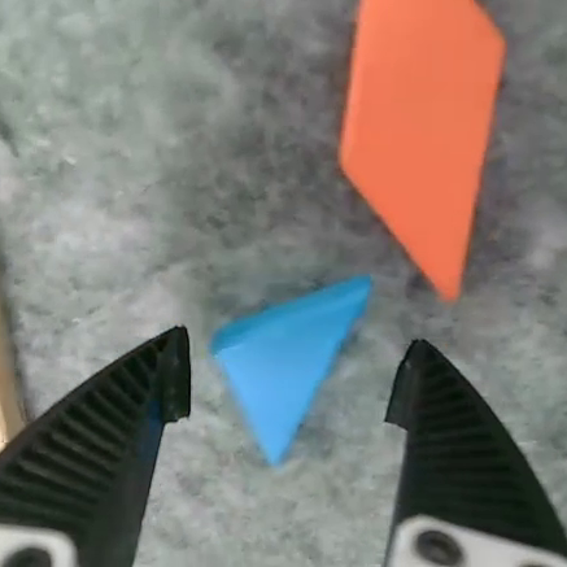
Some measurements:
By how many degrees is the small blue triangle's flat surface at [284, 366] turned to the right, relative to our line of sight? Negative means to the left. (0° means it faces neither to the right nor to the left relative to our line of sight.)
3
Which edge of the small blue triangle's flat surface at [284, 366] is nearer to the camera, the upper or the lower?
Upper.
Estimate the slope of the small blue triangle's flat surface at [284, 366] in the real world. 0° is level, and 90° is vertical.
8°.
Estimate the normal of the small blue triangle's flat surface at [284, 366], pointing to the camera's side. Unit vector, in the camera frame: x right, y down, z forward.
(0.05, 0.34, -0.94)
